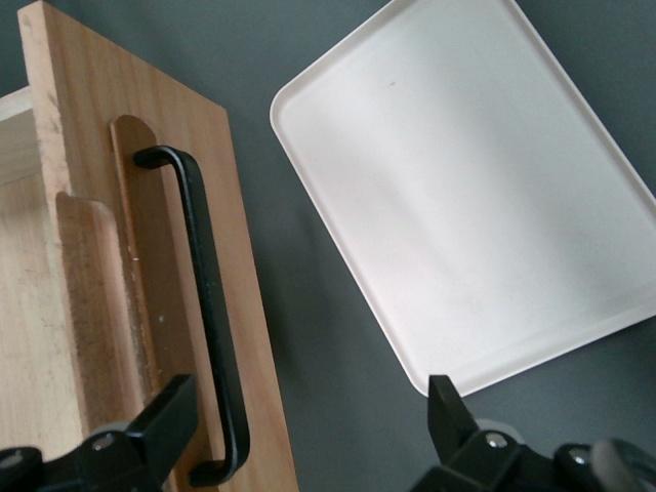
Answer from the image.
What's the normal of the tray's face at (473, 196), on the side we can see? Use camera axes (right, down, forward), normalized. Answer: (-0.35, 0.01, -0.94)
